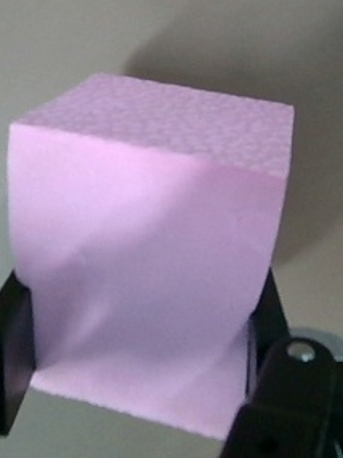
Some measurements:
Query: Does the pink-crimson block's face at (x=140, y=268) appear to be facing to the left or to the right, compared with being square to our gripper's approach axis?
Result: left
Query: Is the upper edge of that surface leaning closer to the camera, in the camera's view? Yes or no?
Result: yes
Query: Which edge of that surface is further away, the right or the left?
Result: left
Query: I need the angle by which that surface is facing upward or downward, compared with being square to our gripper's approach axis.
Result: 6° down
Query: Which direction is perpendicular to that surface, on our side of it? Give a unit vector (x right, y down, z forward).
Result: x=-0.22, y=0.41, z=-0.89
